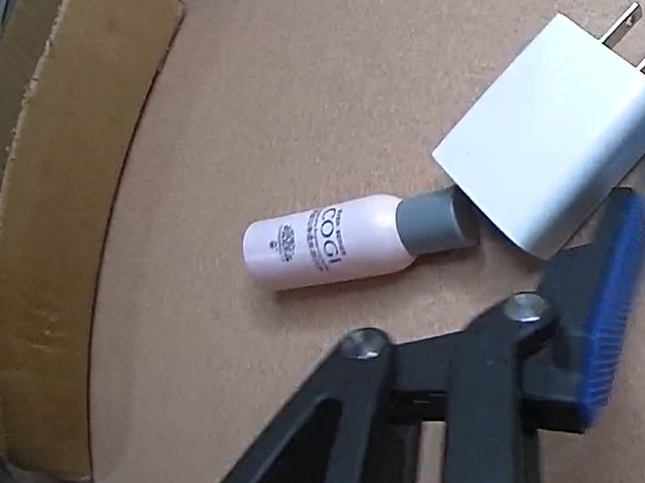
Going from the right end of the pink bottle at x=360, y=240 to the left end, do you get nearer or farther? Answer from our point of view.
farther
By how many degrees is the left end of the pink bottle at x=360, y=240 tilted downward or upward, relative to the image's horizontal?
down by 12°
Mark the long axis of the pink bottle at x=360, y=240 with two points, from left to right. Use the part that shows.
x=244, y=262 and x=478, y=213
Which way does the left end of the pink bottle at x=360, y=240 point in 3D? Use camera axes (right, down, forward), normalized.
[-0.81, 0.19, 0.55]
